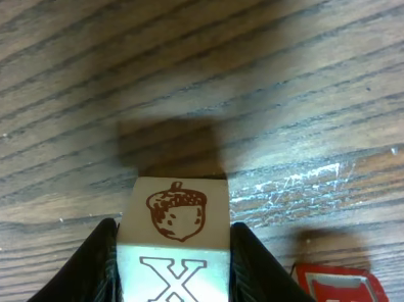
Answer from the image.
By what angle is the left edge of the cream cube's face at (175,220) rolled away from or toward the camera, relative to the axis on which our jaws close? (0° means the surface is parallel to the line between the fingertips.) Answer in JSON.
{"direction": "away", "degrees": 2}
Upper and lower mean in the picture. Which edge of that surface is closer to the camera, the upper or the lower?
lower
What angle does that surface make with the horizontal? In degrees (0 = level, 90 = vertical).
89 deg
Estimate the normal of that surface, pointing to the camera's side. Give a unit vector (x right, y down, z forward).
x=0.00, y=-0.84, z=-0.55
